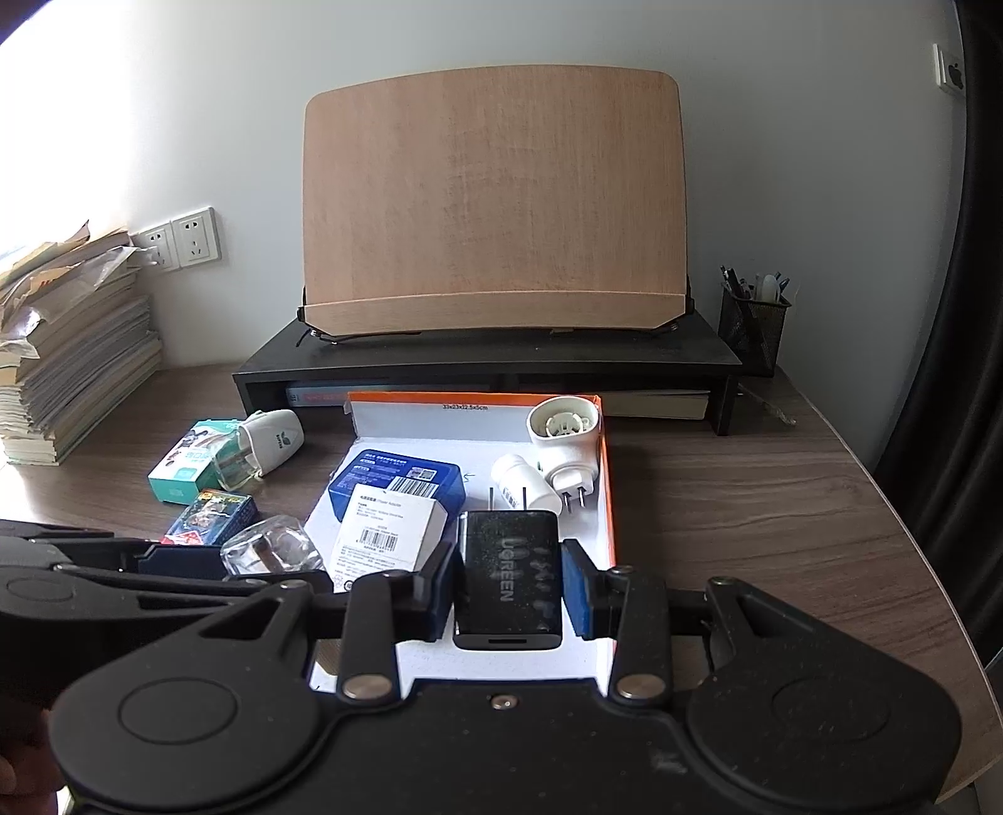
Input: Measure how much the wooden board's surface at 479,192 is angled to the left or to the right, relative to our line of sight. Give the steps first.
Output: Normal (right, down, forward): x=-0.08, y=0.27, z=-0.96
Result: 8 degrees to the left
